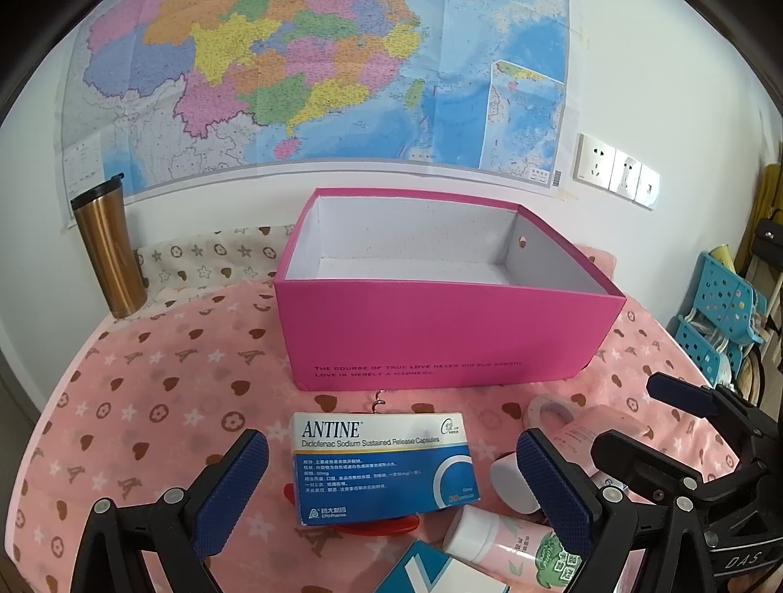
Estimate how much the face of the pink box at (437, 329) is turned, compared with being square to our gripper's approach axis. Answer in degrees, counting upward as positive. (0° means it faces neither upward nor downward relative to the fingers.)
-28
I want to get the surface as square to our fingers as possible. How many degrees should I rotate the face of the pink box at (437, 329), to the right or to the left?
Turn it 6° to the left
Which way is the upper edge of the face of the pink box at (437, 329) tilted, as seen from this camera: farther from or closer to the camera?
Closer to the camera
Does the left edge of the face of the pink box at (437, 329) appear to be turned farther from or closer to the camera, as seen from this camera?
Closer to the camera
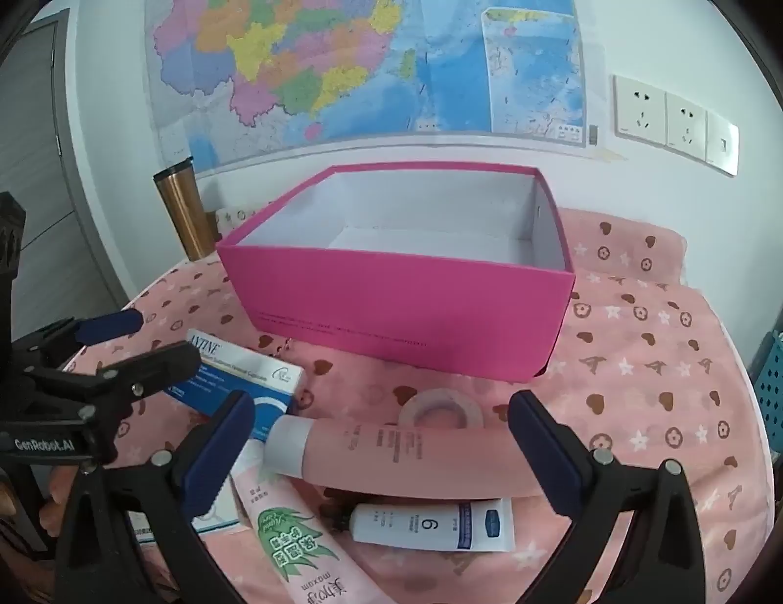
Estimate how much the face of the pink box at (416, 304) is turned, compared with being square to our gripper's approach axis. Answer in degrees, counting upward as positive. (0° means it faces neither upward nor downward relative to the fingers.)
-28
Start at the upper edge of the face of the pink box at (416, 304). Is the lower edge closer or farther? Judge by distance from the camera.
Farther
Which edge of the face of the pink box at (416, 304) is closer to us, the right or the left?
The right edge
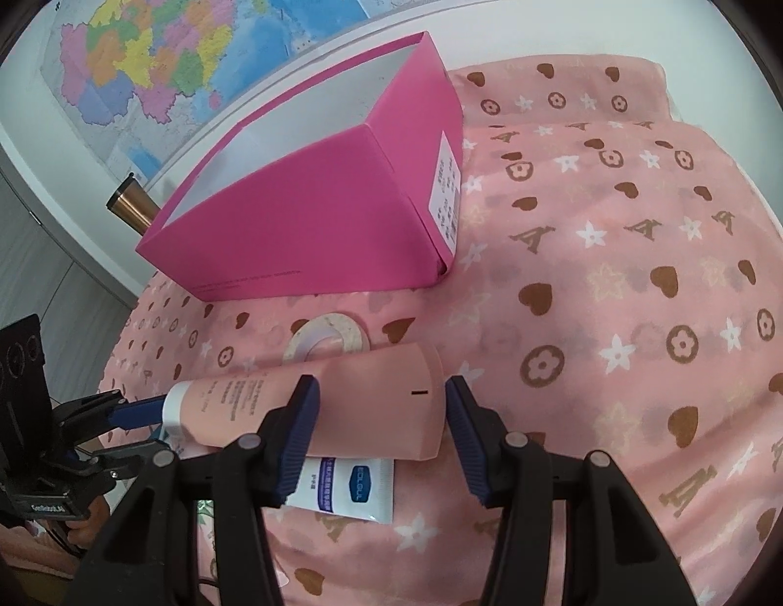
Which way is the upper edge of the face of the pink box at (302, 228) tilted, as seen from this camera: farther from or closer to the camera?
Closer to the camera
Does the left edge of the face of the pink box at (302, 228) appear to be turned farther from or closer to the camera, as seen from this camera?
Farther from the camera
